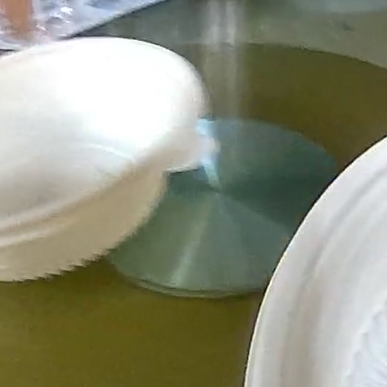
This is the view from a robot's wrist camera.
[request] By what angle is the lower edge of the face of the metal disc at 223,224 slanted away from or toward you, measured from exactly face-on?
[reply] toward by 46°
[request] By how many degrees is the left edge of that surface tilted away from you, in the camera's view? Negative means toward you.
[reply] 0
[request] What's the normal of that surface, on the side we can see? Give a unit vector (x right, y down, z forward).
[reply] x=-0.04, y=-0.75, z=-0.66
